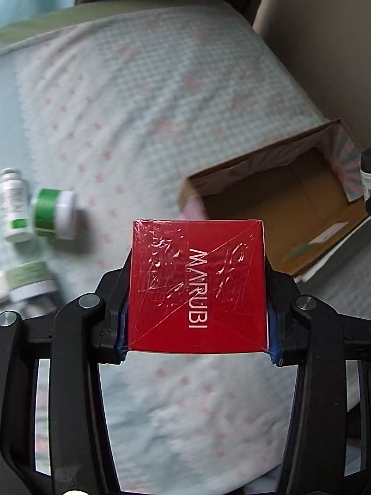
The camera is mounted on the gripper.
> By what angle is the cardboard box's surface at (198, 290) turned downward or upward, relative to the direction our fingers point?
up by 43 degrees
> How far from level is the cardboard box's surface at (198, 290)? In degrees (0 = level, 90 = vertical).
12 degrees
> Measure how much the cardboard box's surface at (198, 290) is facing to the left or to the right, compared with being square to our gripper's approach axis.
right by 2 degrees
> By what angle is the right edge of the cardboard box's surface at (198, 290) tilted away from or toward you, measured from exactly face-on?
away by 2 degrees
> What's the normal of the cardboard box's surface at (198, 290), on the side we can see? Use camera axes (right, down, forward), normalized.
[0.00, -0.24, -0.97]
